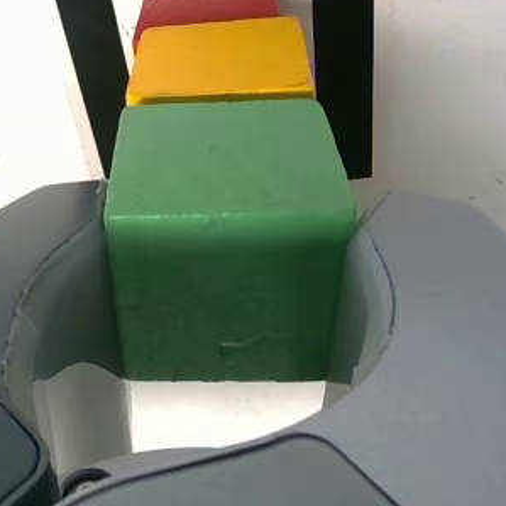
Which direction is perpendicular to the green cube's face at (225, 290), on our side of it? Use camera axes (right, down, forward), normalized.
[0.03, 0.53, -0.84]
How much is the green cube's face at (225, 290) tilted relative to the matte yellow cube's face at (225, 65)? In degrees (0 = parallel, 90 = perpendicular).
84°
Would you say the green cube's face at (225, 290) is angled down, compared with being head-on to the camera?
yes
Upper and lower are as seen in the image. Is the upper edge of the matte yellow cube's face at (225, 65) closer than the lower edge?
no
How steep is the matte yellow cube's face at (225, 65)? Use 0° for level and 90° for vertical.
89°
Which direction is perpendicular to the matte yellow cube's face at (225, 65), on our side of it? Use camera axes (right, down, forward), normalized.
[0.00, -0.78, -0.62]
